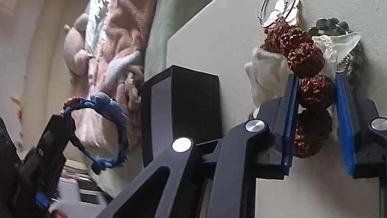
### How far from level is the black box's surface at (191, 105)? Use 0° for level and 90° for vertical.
89 degrees.

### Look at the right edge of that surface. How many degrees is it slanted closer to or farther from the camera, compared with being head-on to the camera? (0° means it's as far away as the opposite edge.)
29 degrees farther.

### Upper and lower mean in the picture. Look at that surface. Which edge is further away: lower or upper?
Upper.

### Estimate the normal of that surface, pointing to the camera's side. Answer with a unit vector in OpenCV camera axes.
x=0.49, y=-0.14, z=-0.86

